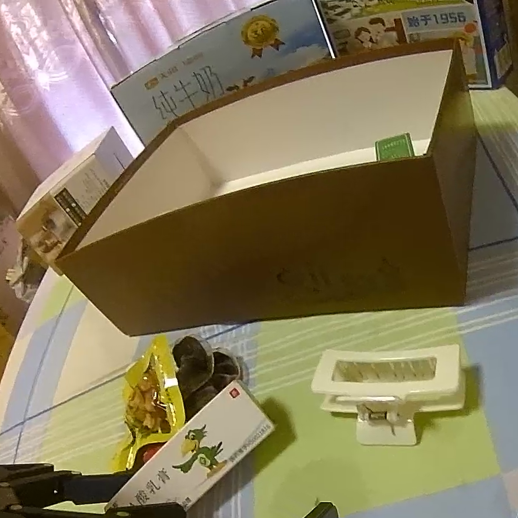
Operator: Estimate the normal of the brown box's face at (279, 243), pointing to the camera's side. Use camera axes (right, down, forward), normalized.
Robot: [-0.32, 0.71, -0.63]
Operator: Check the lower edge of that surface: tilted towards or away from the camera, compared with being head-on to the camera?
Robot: away
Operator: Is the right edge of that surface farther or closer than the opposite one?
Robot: closer
